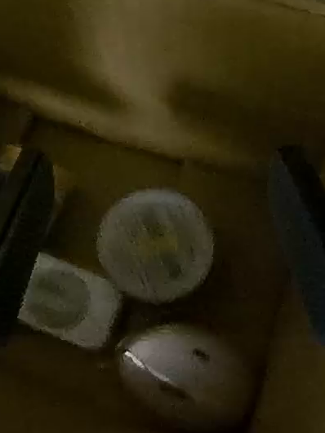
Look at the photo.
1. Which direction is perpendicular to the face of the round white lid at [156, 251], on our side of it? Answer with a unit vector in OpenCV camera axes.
(-0.11, -0.10, -0.99)
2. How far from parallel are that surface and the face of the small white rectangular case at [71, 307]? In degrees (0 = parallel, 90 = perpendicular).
13 degrees
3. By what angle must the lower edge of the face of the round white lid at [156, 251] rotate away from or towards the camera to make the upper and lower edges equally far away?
turn it away from the camera by 2 degrees
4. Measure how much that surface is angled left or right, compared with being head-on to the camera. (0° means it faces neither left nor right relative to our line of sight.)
left by 7 degrees
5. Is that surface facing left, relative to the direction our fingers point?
yes
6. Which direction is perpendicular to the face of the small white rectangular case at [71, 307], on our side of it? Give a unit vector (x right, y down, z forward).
(0.01, -0.29, -0.96)
